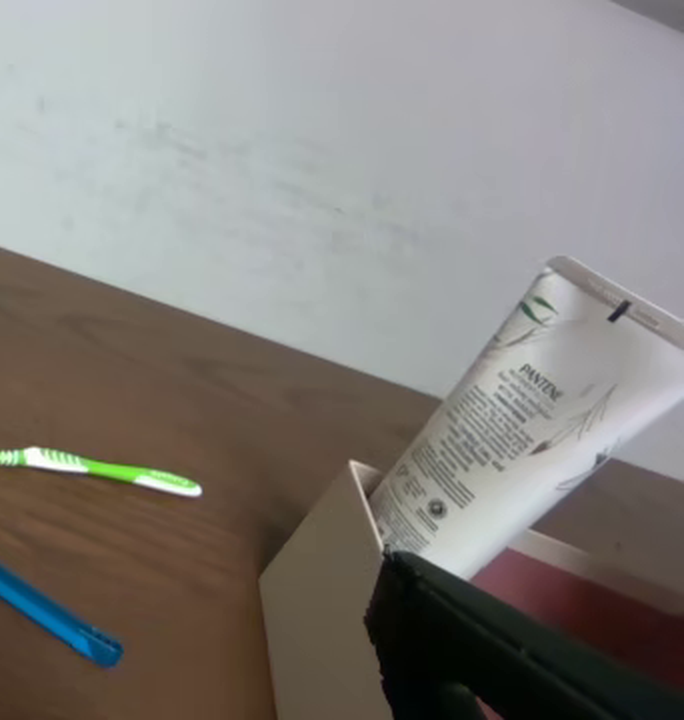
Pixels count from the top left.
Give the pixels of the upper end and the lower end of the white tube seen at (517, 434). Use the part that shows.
(646, 291) and (407, 559)
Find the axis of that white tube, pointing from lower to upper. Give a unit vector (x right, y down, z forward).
[0.55, -0.82, -0.15]
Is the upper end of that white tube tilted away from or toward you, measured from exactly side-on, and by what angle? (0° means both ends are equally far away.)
7 degrees toward
